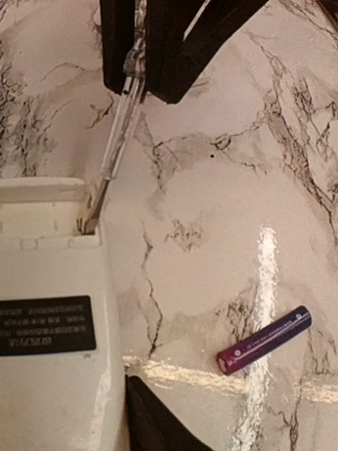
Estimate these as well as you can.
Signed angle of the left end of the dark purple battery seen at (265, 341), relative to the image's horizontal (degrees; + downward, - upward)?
30

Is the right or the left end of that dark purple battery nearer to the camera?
left

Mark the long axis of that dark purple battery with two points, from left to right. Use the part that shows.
(219, 366) and (310, 313)

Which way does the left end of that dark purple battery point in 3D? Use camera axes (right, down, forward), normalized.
x=-0.89, y=0.36, z=-0.29

